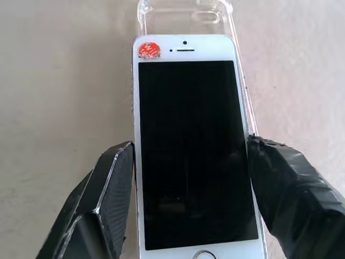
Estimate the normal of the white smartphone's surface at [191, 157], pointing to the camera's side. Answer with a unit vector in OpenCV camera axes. x=0.06, y=-0.27, z=-0.96
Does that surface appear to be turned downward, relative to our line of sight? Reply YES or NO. NO
